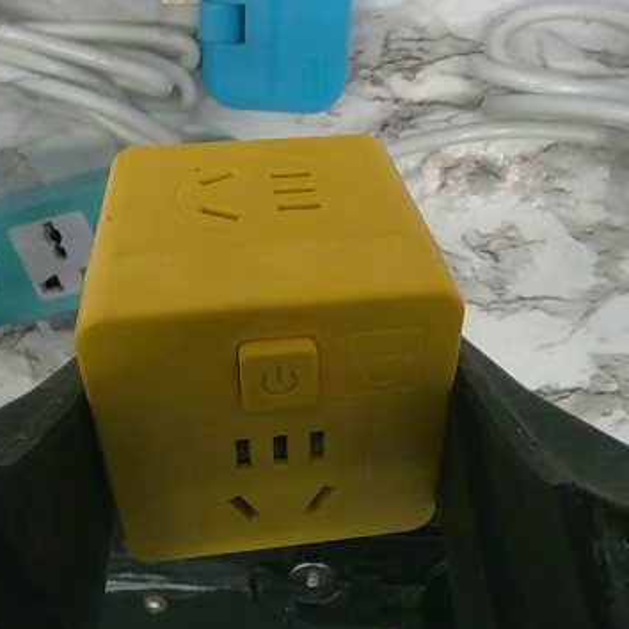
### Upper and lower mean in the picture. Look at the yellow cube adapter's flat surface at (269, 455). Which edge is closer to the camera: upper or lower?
the upper edge

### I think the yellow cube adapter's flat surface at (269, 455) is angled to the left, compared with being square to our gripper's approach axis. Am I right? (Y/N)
N

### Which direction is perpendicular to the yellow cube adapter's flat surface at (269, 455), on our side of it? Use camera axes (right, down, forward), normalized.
x=0.15, y=0.59, z=-0.80

